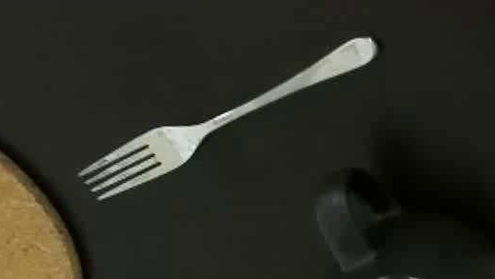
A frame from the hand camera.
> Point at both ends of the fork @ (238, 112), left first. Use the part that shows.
(87, 188) and (376, 43)
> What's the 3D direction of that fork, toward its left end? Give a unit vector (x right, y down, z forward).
[-0.79, 0.45, 0.43]
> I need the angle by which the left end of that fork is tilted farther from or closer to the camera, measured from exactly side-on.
26 degrees farther
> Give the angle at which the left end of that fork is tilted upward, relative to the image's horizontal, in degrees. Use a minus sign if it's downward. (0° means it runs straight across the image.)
-27
